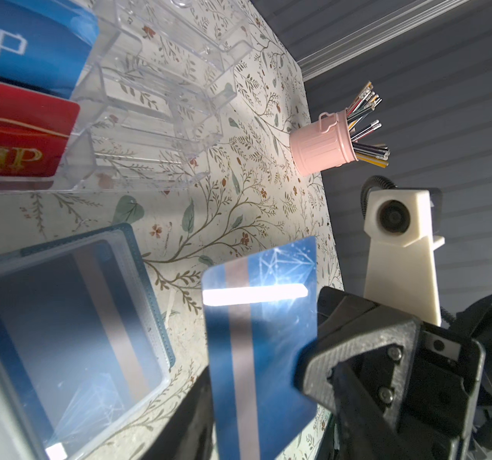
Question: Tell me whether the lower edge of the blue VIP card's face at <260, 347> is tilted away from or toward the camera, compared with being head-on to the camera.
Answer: away

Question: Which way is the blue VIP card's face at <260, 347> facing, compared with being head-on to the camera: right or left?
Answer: right

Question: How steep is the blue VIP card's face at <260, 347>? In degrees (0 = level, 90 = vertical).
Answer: 25°

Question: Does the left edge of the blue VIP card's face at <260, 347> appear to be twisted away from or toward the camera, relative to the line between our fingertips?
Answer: toward

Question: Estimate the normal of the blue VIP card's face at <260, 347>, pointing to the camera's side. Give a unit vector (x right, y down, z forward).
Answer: x=0.58, y=0.09, z=-0.81

